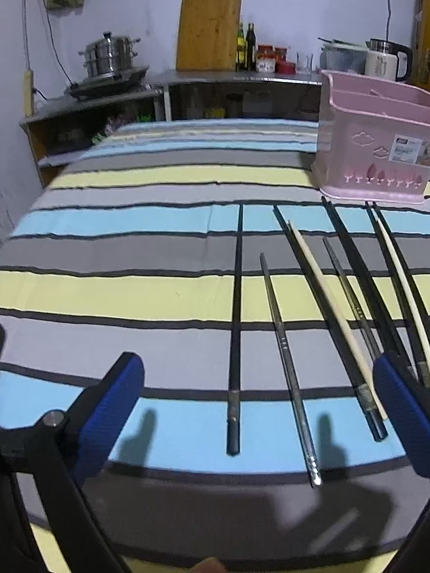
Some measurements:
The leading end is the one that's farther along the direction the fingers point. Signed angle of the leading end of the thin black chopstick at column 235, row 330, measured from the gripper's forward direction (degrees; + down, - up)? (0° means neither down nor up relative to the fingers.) -29
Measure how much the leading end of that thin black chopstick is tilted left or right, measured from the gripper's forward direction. 1 degree left
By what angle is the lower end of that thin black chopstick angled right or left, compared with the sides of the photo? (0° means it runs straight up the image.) 2 degrees left
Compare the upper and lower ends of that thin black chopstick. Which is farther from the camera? upper
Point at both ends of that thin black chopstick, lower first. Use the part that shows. column 232, row 455 and column 241, row 204
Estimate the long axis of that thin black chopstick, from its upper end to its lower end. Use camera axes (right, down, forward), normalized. x=-0.08, y=0.74, z=-0.67
